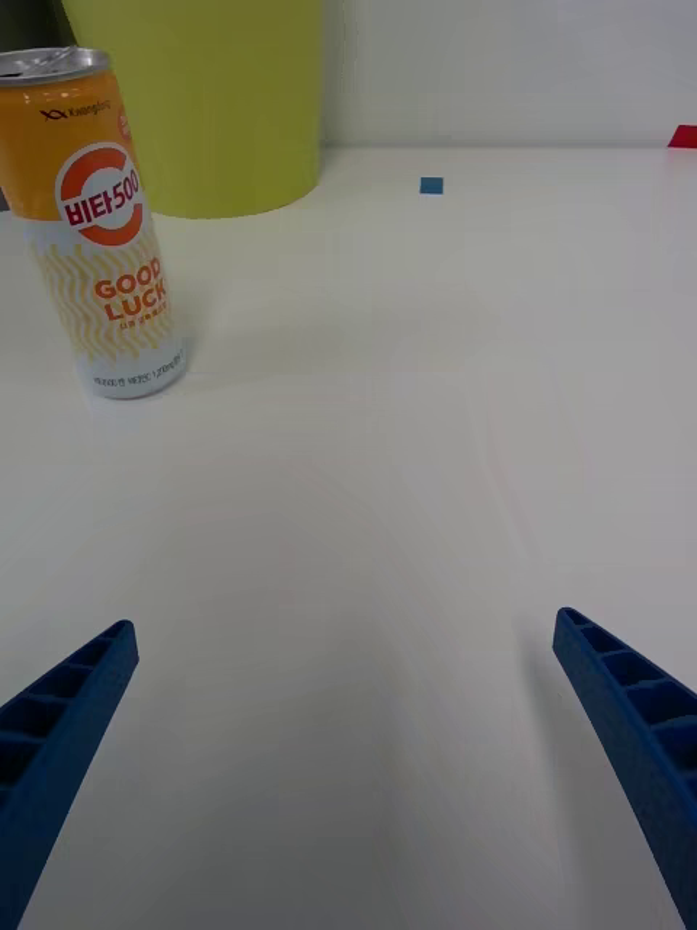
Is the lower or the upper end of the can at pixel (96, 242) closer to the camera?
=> The upper end.
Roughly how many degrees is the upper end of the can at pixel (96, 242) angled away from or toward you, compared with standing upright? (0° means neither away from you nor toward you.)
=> Toward me by 1°.
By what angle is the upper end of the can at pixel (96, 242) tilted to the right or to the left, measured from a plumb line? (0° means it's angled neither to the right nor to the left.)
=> To the right by 3°.
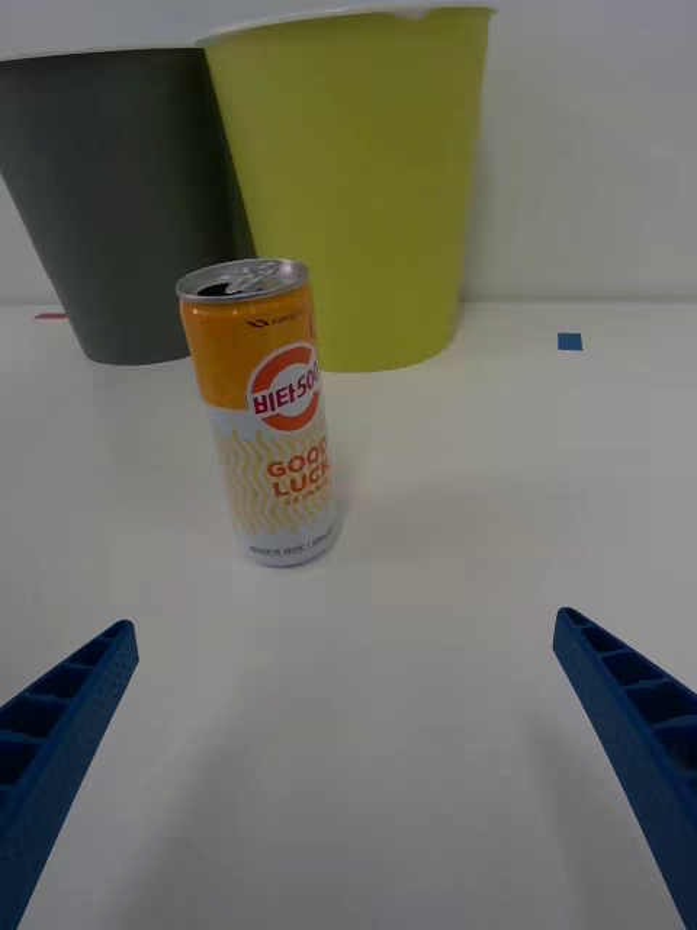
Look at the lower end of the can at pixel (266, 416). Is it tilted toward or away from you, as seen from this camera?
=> Away from me.
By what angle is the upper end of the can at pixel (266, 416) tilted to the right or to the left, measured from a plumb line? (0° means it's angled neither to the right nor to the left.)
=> 0°.
